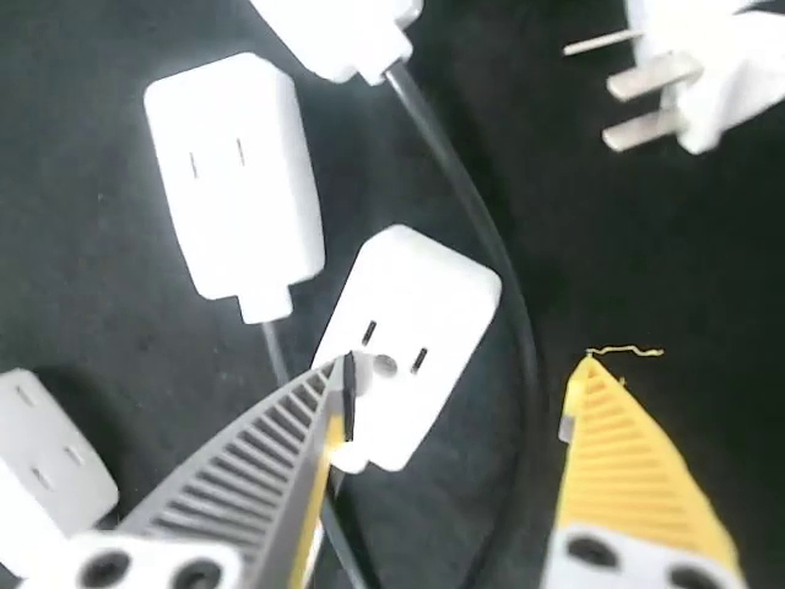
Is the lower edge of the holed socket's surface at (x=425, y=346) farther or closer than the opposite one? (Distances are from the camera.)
Farther

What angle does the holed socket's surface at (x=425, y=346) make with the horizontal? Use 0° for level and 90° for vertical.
3°

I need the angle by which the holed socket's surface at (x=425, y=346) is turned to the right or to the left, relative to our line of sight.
To the left by 12°

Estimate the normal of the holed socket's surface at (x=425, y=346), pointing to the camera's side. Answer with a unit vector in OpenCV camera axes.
[-0.25, 0.15, -0.96]

